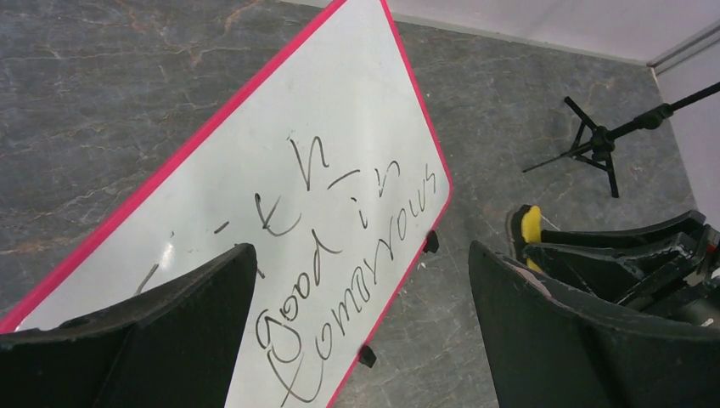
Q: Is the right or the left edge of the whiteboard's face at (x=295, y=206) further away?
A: right
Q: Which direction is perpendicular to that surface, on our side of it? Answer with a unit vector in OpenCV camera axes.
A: x=0.74, y=0.19, z=-0.65
